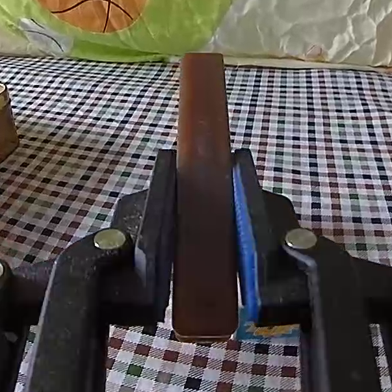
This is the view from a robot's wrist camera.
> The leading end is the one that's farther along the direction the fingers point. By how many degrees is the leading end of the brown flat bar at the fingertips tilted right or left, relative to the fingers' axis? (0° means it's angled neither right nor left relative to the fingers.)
0 deg
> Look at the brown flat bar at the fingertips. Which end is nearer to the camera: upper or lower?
lower
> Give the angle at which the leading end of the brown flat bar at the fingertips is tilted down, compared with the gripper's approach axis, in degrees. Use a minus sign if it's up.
-25
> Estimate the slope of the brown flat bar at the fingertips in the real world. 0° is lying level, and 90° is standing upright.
18 deg
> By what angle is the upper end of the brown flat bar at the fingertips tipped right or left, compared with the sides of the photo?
1 deg left
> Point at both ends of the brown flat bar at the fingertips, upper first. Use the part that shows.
203,53 and 208,342
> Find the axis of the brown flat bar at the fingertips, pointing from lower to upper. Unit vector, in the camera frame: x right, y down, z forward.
x=0.00, y=-0.86, z=0.51
